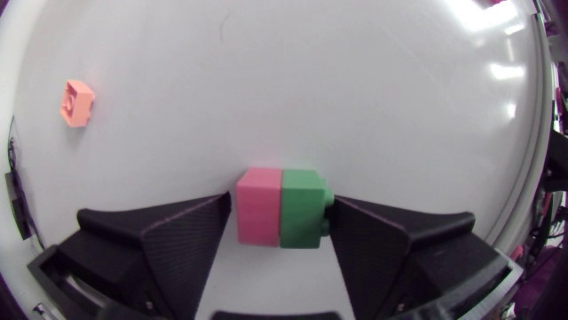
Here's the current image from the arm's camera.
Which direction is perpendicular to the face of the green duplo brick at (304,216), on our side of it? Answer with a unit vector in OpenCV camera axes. x=-0.02, y=0.17, z=-0.98
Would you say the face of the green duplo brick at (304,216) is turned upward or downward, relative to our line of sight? Down.
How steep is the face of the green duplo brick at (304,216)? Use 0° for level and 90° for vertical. 1°.
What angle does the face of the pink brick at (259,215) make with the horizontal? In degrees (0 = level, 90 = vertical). 0°.
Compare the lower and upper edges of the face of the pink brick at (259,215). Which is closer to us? Upper.
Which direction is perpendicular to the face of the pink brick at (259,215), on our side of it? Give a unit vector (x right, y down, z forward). x=-0.03, y=0.18, z=-0.98
